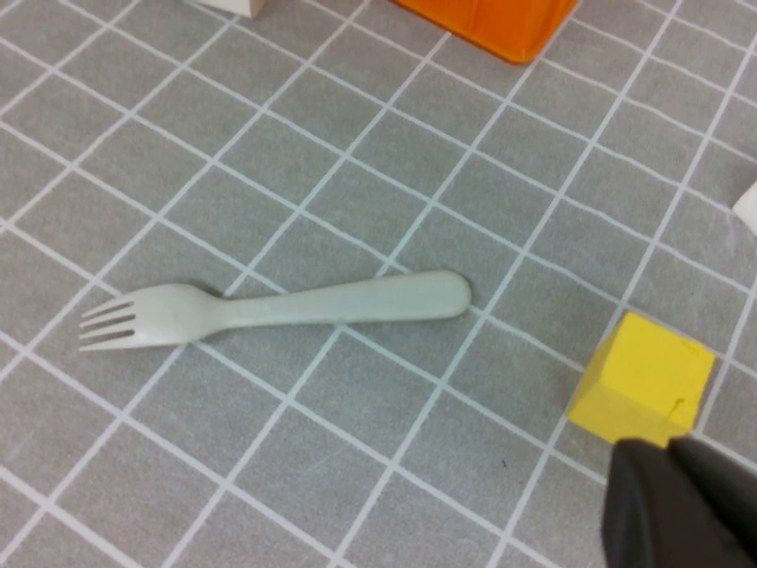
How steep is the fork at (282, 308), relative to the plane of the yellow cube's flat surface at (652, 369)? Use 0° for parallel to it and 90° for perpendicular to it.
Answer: 2°.
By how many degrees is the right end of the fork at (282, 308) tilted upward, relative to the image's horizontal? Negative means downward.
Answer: 4
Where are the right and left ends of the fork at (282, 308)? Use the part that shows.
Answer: (470, 294) and (77, 324)
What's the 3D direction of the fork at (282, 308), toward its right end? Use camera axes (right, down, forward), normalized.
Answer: x=0.98, y=-0.07, z=0.21
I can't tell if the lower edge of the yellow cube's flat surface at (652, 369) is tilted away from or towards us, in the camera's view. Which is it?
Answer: Towards.
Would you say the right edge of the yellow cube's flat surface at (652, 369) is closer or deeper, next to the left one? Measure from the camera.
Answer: Deeper.
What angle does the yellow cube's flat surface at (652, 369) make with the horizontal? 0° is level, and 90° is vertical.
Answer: 1°.
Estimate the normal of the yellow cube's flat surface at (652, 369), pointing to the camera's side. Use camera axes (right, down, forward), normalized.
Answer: x=0.12, y=-0.49, z=-0.86
